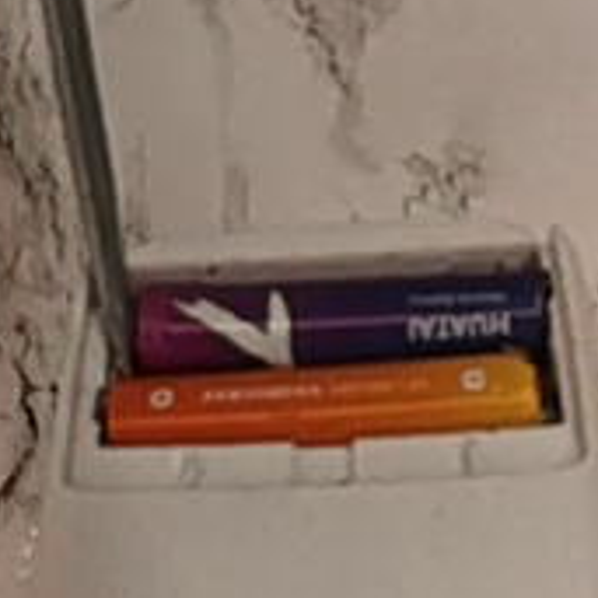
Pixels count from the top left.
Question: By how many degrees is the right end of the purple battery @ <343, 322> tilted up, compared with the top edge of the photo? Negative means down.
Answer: 3

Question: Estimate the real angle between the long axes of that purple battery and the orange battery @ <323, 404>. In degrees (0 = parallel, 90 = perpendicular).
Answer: 1 degree

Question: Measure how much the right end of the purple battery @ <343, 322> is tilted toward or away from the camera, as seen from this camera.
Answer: 4 degrees toward

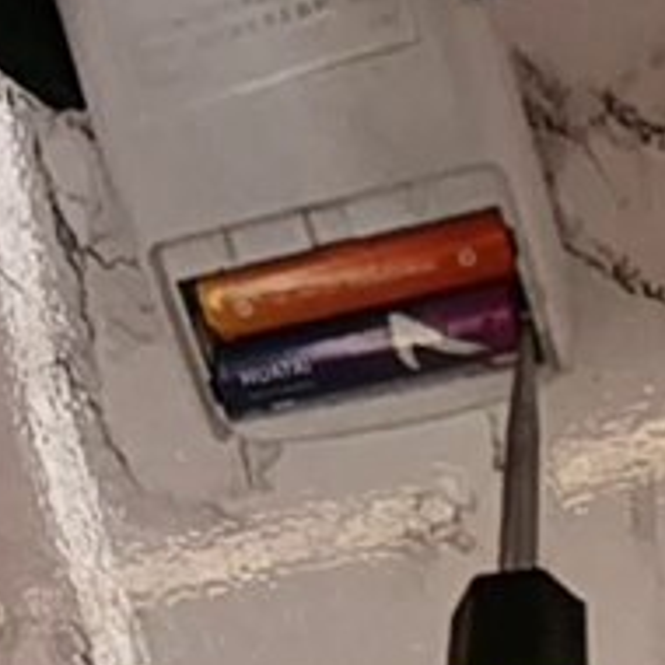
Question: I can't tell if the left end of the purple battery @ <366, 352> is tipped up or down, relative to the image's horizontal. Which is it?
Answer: down

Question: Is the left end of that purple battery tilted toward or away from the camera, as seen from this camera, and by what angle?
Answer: 14 degrees away

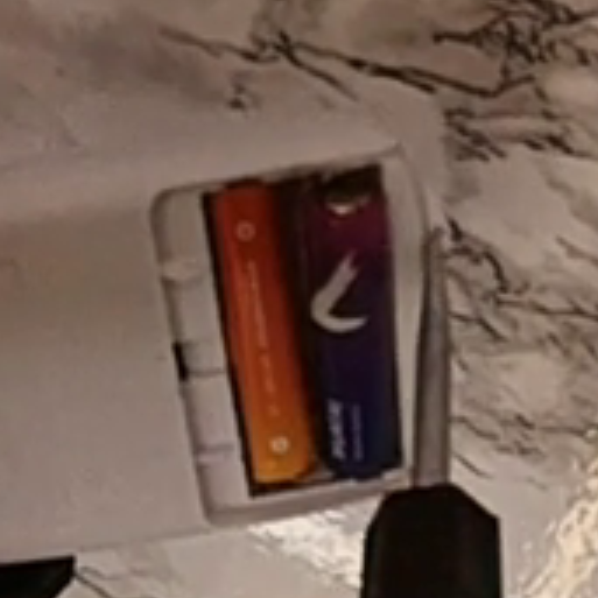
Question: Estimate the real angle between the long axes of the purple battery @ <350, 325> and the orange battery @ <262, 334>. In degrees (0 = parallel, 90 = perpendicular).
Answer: 2 degrees

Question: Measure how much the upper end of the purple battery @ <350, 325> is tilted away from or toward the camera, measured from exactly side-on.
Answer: 31 degrees toward

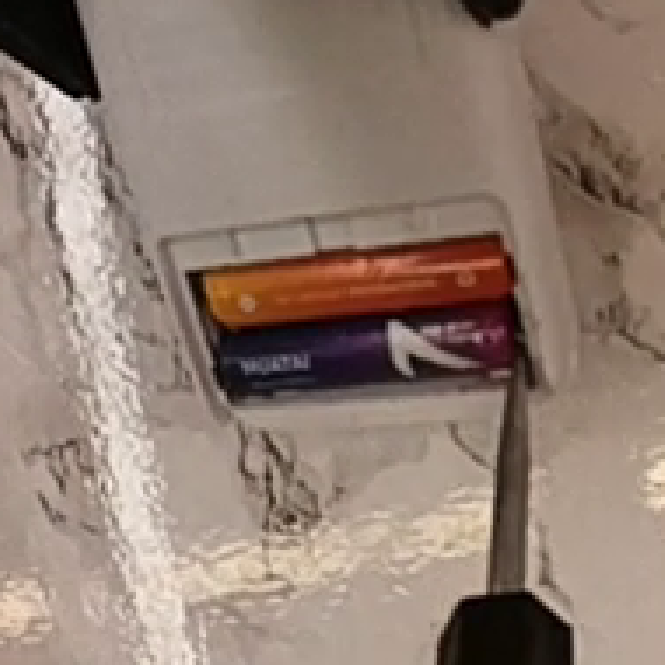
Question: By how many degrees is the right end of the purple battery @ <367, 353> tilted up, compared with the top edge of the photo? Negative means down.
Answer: 6

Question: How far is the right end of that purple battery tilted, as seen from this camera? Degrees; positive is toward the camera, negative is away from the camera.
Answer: 20

